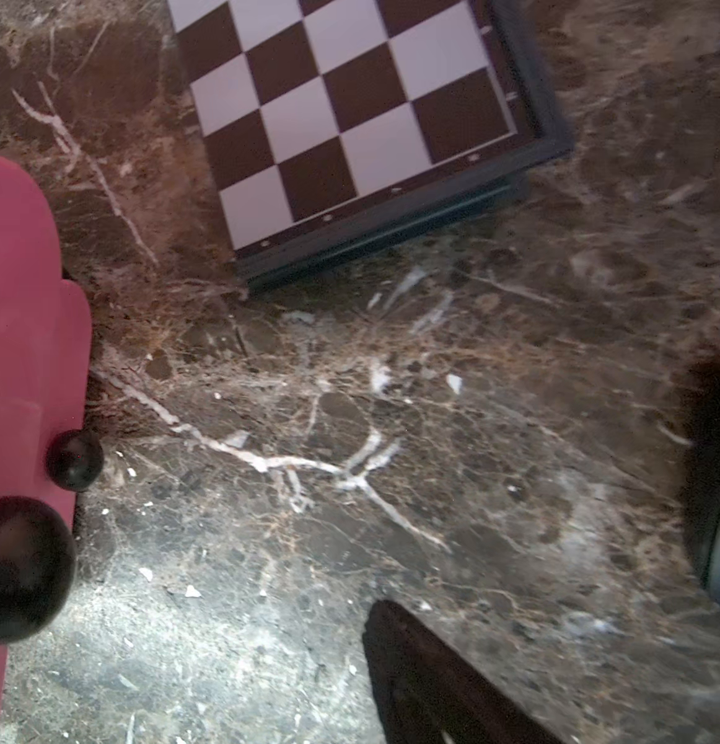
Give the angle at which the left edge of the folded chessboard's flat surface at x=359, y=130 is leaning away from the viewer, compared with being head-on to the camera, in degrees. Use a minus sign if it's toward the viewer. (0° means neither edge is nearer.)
-2
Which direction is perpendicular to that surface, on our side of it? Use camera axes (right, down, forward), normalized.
[0.09, -0.06, -0.99]
